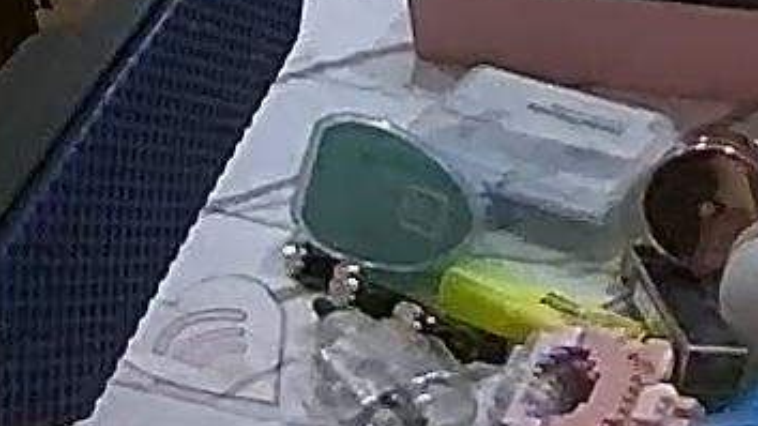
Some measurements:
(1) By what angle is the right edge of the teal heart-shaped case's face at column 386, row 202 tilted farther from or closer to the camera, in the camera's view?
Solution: closer to the camera by 23°
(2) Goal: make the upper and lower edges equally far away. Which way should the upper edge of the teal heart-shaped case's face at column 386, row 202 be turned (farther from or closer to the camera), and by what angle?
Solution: 0°
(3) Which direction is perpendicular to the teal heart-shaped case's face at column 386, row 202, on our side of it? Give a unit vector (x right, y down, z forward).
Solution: (-0.40, 0.01, -0.91)
